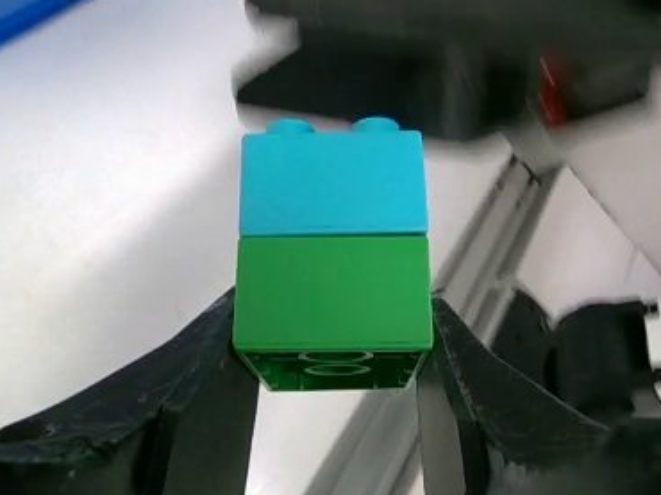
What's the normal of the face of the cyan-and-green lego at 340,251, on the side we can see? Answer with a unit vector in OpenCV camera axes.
x=-0.03, y=-0.30, z=-0.95

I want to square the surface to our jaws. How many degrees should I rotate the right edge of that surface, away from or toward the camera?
turn it toward the camera by 1 degree

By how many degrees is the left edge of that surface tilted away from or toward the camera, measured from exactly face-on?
away by 1 degree

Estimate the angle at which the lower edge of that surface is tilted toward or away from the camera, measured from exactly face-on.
toward by 17 degrees

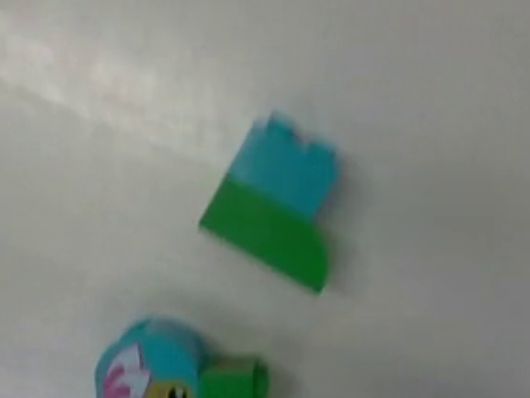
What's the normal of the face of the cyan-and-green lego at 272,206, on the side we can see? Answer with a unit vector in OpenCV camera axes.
x=-0.03, y=0.01, z=-1.00

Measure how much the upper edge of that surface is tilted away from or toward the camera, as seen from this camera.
toward by 1 degree

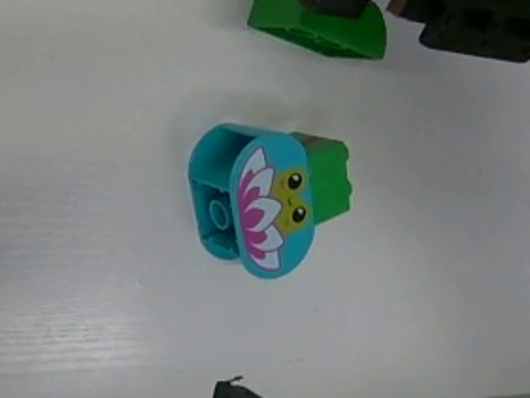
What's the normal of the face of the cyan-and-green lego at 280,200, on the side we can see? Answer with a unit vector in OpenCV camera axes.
x=0.62, y=0.21, z=-0.76

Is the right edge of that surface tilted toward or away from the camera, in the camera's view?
away

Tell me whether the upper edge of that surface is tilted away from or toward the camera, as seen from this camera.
toward

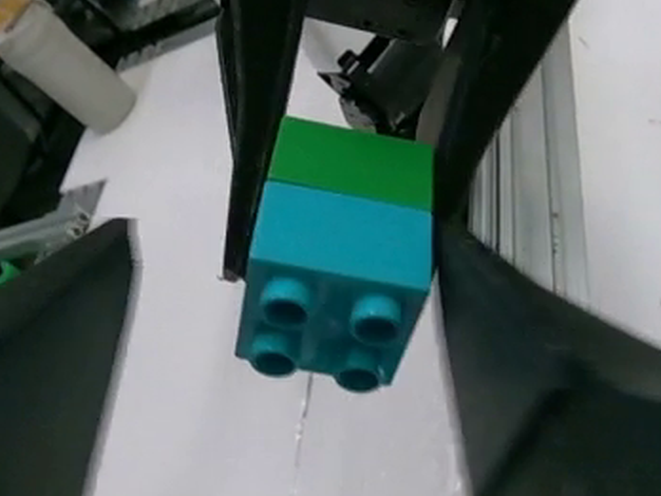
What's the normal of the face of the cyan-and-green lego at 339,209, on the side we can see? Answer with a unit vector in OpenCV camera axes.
x=0.16, y=-0.64, z=-0.75

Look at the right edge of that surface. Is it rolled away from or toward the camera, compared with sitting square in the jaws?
away

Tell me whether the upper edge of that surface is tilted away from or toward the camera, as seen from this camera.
away

